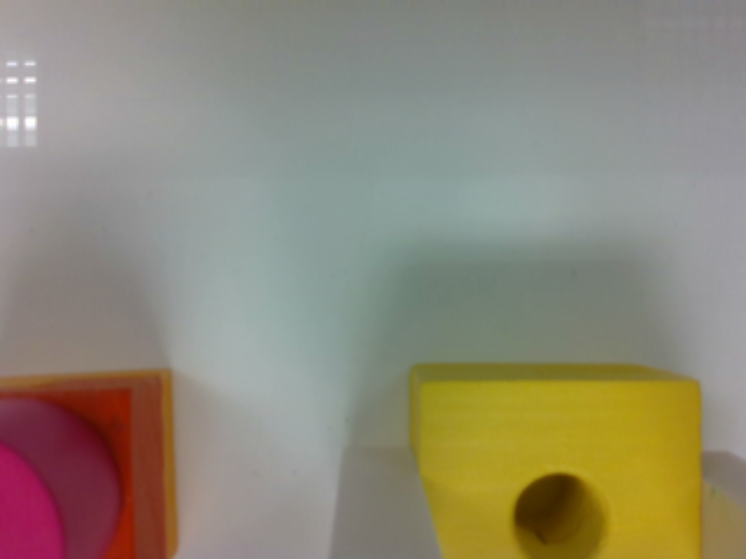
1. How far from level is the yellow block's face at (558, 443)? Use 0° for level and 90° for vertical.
1°
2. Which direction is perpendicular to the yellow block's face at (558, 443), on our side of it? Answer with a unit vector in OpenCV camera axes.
[0.01, 0.01, -1.00]
